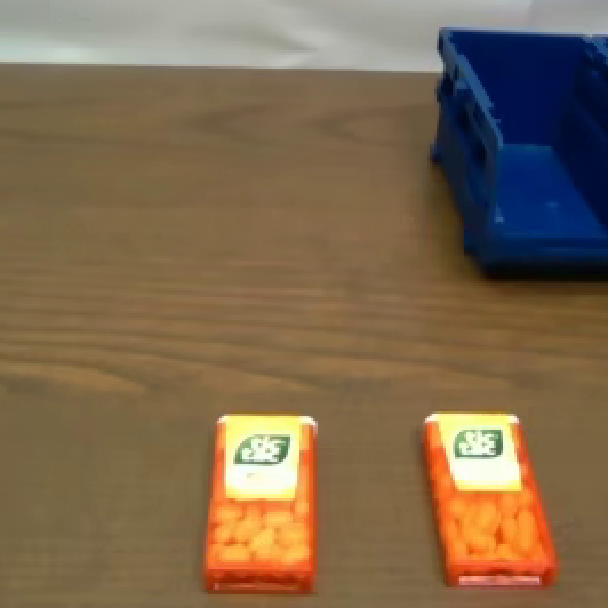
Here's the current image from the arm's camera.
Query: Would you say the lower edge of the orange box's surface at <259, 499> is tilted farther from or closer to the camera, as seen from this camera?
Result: Closer to the camera.
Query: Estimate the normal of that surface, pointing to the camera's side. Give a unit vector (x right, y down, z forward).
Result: (0.02, -0.73, -0.68)
